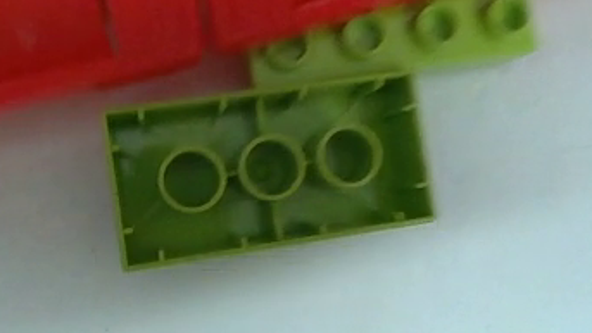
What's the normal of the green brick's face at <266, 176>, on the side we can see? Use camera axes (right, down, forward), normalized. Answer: (0.22, -0.07, -0.97)
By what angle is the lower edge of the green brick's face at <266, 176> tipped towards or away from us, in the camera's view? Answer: 3 degrees towards us.
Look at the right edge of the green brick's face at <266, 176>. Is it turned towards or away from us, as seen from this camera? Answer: Away from us.
